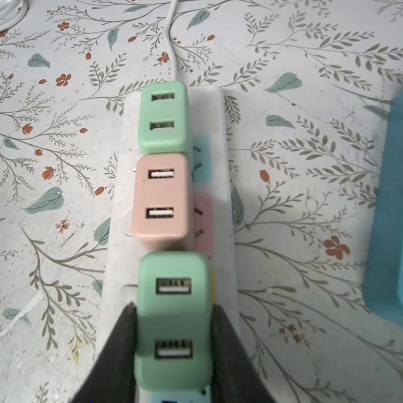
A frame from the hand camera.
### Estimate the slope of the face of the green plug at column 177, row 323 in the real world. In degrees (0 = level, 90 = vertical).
9 deg.

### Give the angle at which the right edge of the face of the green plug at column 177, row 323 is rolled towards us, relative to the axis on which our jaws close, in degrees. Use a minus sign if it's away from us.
0

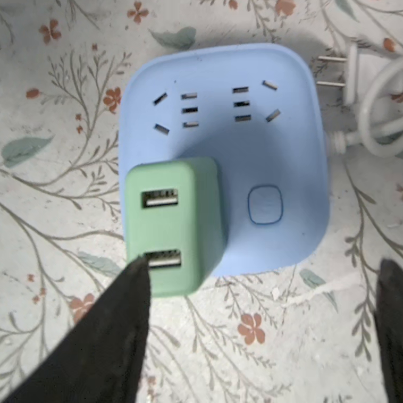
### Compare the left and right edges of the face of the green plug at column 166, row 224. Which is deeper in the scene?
Left.

